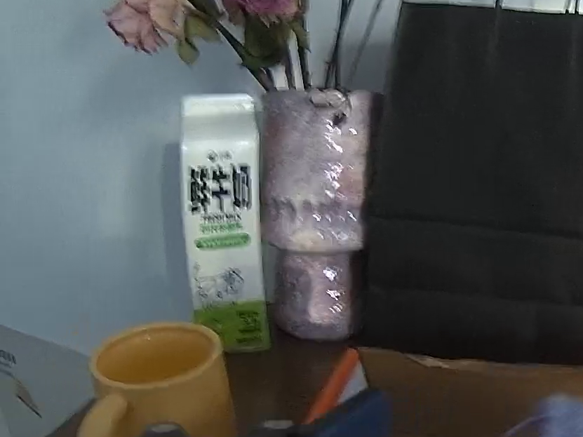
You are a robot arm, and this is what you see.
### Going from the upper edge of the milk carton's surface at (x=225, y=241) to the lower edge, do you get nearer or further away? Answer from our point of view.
Further away.

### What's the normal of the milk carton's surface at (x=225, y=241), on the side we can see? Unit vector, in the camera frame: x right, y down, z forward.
[0.21, 0.16, -0.96]

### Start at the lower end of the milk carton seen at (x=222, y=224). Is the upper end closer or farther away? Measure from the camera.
Closer.

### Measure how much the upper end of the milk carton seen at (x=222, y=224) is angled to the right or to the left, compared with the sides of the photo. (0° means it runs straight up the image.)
3° to the left.

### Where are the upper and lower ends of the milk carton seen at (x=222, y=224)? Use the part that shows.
(x=221, y=93) and (x=236, y=354)

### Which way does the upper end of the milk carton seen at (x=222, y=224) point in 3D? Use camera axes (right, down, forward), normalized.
[-0.04, -0.99, -0.16]

